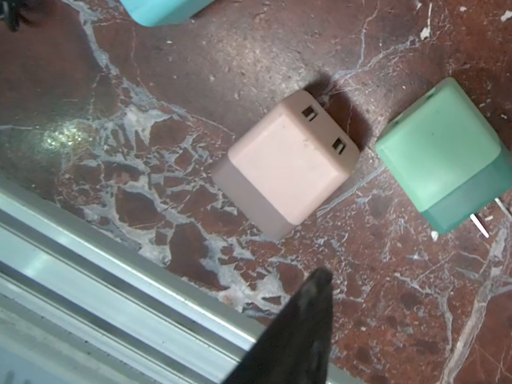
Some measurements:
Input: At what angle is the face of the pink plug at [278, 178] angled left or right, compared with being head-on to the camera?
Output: 25 degrees left
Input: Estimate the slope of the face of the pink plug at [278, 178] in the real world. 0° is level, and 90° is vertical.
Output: 3 degrees
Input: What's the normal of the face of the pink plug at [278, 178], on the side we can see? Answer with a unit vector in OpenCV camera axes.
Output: [-0.42, 0.43, -0.80]
